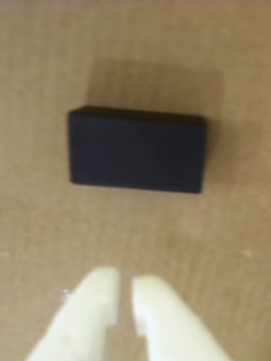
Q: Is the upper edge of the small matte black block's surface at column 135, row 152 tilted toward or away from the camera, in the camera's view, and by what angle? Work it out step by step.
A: Normal (right, down, forward): x=-0.08, y=0.39, z=-0.92
Result: 21° toward the camera
